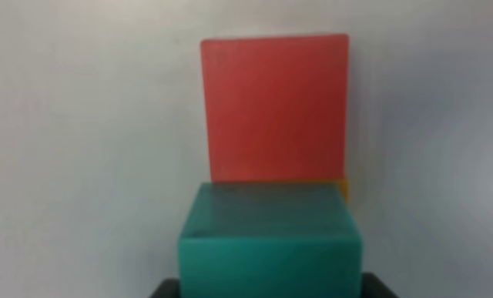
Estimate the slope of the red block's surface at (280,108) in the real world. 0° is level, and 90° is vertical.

2 deg.

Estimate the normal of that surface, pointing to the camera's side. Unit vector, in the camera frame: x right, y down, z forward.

x=0.04, y=0.18, z=-0.98

